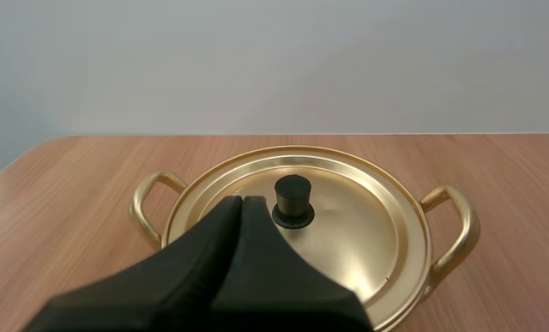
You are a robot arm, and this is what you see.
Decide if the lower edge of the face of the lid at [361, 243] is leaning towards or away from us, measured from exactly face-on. towards
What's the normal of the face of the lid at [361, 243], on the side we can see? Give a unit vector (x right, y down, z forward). (-0.07, -0.81, -0.58)
